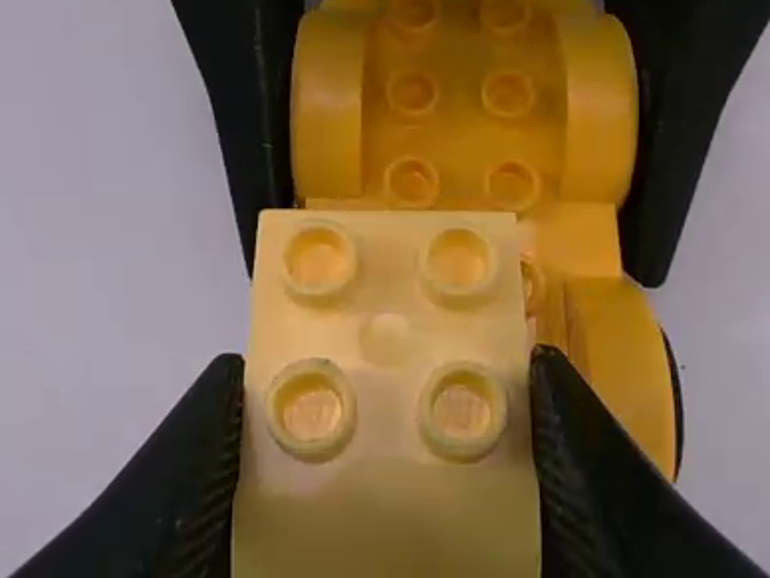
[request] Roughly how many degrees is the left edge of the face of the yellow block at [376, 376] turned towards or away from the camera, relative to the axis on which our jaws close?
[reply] 1° towards
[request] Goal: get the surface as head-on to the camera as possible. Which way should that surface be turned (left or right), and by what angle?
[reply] 0°
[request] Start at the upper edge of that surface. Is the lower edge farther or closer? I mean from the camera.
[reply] closer
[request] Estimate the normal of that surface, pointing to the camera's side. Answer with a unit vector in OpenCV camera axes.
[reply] [0.00, -0.29, -0.96]
